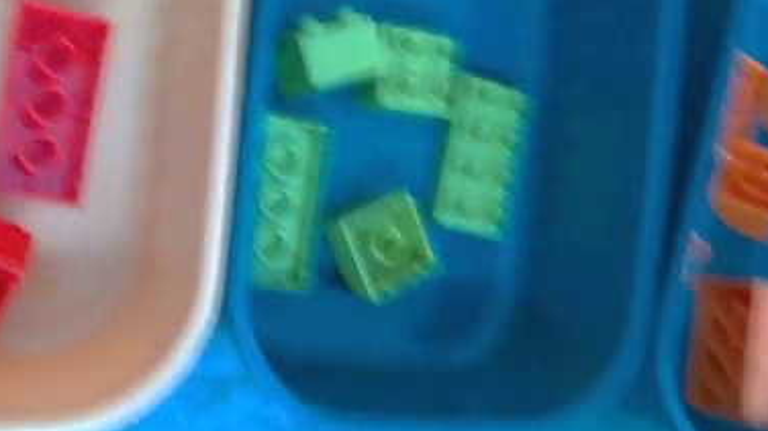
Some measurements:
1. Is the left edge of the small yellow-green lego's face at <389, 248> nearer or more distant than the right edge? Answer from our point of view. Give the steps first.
Normal (right, down, forward): x=0.41, y=0.04, z=-0.91
Result: nearer
